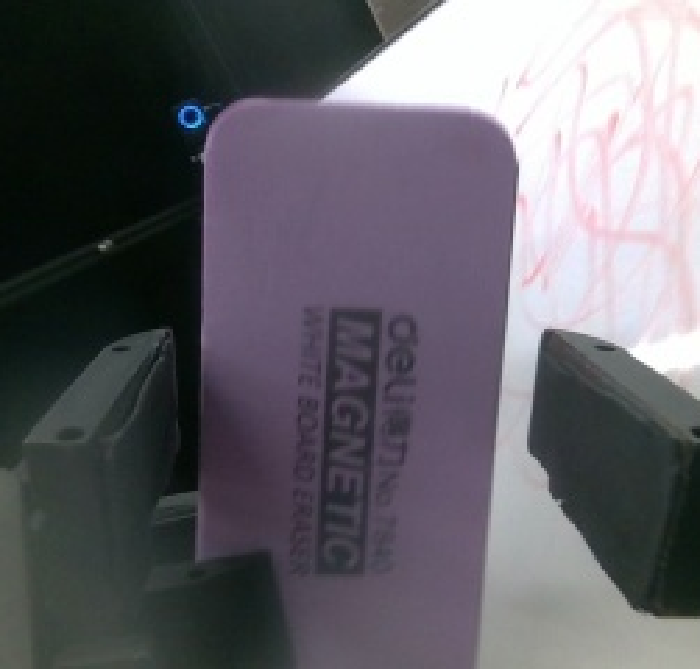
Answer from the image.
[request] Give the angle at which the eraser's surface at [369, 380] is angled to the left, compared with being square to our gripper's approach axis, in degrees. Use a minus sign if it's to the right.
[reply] -2
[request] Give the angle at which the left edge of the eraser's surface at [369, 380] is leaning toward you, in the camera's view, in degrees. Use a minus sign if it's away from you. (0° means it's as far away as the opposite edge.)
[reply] 8
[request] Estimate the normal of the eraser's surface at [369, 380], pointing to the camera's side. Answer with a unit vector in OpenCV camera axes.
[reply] [0.11, 0.04, -0.99]
